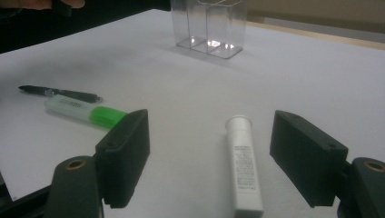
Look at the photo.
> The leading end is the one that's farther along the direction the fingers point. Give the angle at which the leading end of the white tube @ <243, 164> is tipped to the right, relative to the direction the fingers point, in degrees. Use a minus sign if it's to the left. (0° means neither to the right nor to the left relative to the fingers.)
4
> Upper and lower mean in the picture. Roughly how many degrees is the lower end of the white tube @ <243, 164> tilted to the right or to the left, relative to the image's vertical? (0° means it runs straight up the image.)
8° right
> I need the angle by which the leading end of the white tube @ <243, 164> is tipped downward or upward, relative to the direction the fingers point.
25° up
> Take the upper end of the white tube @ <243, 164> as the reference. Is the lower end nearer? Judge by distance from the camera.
yes
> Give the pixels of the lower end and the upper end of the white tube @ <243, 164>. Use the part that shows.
<251, 217> and <236, 117>
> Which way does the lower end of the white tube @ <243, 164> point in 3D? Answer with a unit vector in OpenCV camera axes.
x=-0.06, y=0.66, z=-0.75
